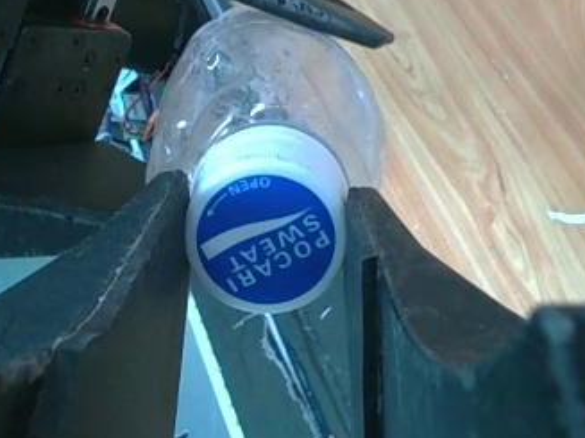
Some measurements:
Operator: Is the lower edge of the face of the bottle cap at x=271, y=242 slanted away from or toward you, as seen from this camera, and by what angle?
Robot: 19° away.
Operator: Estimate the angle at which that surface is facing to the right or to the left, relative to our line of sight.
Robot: 2° left.
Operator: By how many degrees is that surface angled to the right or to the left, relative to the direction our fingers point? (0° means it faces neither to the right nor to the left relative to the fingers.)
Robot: 2° right.
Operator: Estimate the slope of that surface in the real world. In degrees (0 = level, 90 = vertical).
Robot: 50°.
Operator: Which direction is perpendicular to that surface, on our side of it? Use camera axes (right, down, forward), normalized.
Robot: x=0.00, y=0.29, z=-0.96
